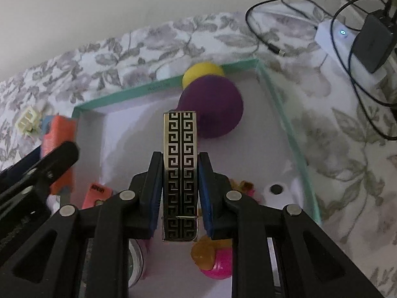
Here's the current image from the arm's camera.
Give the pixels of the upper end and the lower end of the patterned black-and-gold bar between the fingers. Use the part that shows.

(180,111) and (179,241)

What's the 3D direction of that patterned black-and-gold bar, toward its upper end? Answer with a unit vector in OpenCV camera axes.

[-0.01, -0.99, 0.16]

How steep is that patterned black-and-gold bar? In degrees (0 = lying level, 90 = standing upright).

11°

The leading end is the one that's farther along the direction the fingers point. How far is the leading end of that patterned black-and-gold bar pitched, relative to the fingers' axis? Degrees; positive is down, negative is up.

-53

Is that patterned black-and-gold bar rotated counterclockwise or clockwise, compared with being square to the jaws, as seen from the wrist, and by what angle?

1° clockwise

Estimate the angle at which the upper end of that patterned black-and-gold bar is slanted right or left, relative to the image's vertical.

1° right

